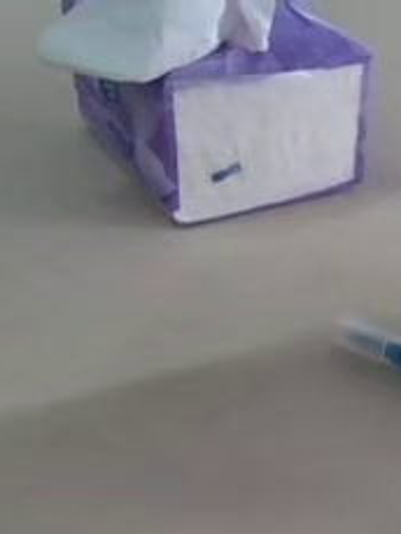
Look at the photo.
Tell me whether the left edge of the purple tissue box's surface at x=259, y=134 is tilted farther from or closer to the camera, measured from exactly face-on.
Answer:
Closer
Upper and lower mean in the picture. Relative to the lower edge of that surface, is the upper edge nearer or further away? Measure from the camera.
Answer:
Nearer
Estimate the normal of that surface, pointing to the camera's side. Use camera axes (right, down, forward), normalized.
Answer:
x=0.37, y=0.35, z=-0.86
